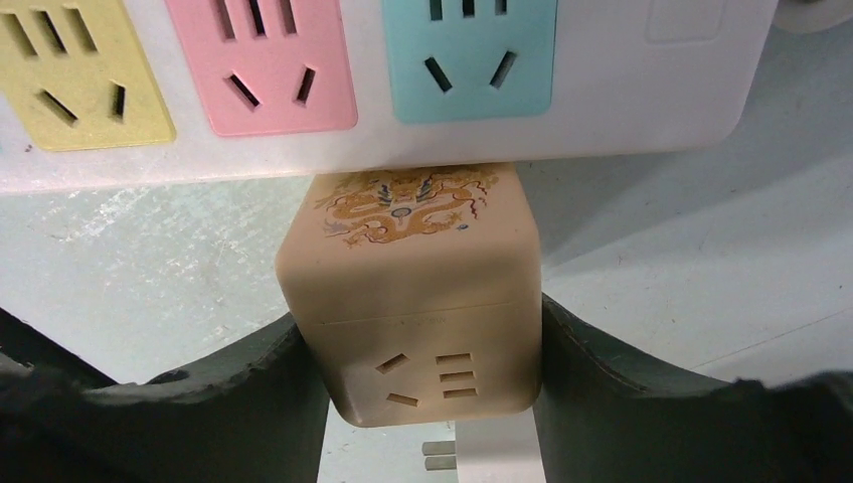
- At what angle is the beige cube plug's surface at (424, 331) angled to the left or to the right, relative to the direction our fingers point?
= 1 deg right
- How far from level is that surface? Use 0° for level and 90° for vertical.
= 1 deg
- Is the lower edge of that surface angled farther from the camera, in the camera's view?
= yep
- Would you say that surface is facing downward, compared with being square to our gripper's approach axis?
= nope
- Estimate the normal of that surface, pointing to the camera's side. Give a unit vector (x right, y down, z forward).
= x=0.00, y=0.56, z=-0.83
